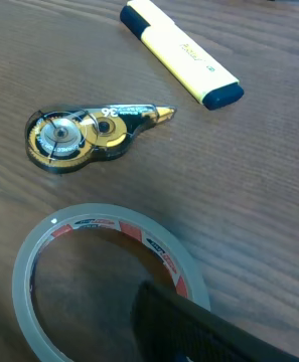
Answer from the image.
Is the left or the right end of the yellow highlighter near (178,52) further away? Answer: left
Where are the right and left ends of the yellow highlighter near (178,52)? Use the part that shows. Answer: (232,103) and (127,3)
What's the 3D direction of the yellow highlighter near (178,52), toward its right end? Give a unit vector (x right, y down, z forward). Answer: [0.52, 0.80, -0.30]
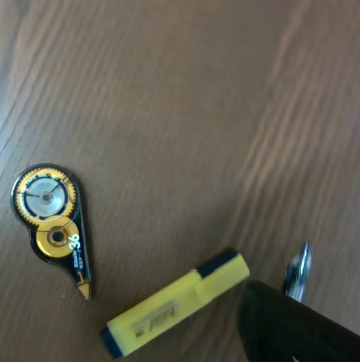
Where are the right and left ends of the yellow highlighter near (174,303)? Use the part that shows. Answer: (243,257) and (107,347)
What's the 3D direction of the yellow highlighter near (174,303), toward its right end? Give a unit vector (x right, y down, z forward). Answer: [0.80, -0.52, 0.30]
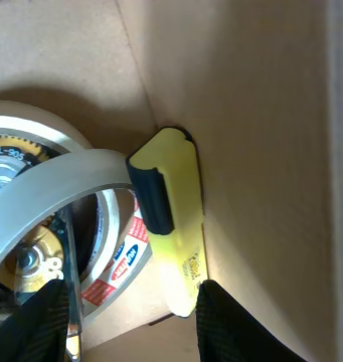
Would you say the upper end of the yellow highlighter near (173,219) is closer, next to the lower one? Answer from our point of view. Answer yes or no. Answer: yes
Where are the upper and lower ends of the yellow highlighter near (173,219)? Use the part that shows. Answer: (158,129) and (190,315)
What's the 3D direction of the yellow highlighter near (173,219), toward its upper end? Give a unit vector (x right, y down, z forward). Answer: [-0.13, -0.80, -0.58]
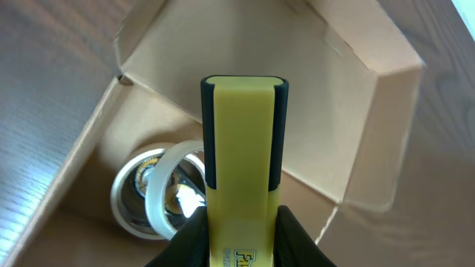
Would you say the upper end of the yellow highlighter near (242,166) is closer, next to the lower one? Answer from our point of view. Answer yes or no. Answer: yes
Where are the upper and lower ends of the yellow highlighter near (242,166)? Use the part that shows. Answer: (241,75) and (244,266)
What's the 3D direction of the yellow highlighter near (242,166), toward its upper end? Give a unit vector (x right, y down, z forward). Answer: [-0.02, -0.95, -0.32]
